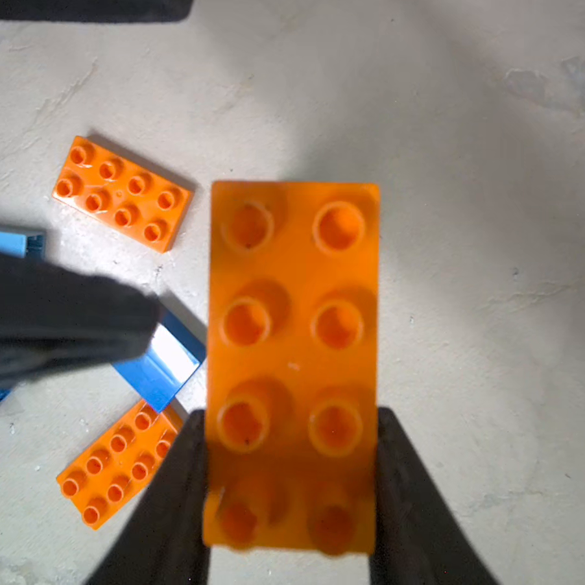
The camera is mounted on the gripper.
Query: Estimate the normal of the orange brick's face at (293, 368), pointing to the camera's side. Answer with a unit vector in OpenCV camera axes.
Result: (-0.03, 0.09, -1.00)
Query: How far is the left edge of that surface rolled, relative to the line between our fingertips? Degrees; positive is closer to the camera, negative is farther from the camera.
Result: -2
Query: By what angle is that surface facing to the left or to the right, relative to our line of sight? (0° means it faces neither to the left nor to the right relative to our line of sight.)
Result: 1 degree left
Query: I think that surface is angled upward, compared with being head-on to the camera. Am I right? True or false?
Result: False
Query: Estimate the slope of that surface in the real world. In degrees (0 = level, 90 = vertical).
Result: 7 degrees
